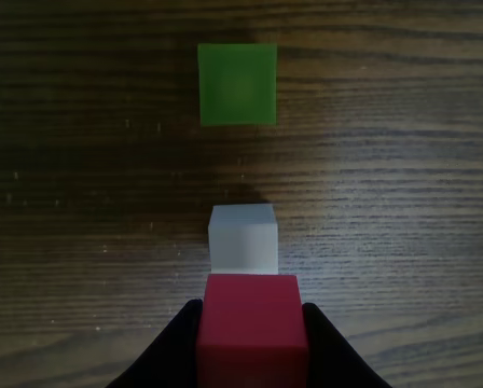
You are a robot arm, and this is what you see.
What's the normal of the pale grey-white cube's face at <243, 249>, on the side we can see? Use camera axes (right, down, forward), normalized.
(0.02, 0.12, -0.99)
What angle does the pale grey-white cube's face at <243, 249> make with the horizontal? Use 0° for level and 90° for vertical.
8 deg
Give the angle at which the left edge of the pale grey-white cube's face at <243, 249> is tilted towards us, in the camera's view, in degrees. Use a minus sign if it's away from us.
1
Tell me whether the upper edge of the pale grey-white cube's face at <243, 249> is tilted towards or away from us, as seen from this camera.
towards
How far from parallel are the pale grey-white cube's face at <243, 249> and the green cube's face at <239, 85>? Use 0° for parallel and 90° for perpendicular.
8 deg
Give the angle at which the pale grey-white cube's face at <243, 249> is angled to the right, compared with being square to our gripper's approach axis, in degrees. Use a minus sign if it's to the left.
6
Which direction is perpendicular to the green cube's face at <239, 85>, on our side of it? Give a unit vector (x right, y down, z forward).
(0.01, 0.26, -0.96)
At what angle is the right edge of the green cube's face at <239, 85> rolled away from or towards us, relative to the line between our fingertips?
away by 5 deg
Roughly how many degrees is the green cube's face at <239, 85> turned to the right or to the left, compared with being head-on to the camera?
0 deg
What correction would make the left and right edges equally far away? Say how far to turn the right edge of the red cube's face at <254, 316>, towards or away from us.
turn it towards us by 2 deg
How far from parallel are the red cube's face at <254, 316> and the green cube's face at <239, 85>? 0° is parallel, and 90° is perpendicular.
77 deg
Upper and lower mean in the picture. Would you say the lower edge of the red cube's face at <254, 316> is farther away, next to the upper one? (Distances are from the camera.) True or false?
false
